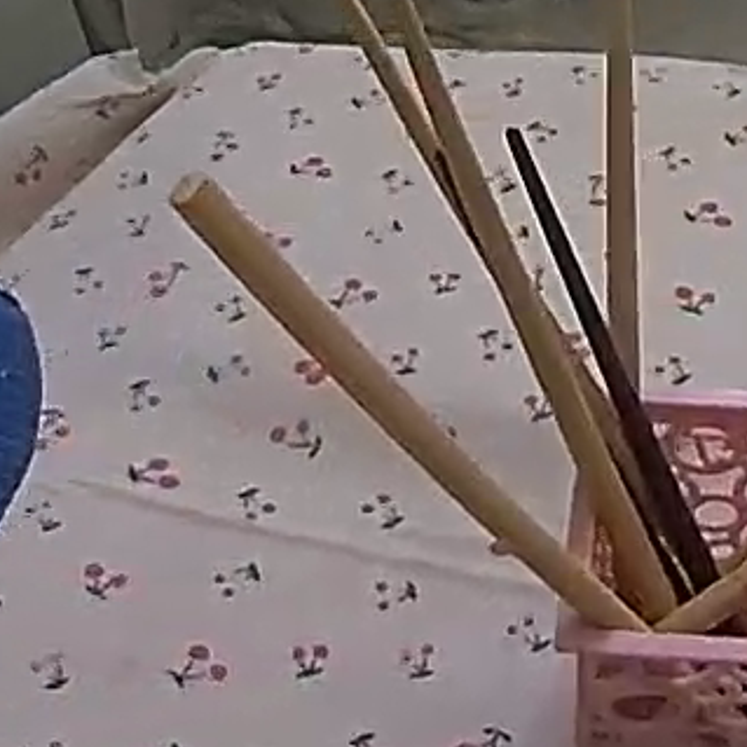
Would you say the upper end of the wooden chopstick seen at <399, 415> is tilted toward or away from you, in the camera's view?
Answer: Toward me.
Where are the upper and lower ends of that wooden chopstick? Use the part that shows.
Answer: <184, 181> and <626, 635>
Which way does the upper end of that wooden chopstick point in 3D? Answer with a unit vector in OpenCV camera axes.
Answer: [-0.58, -0.62, -0.53]
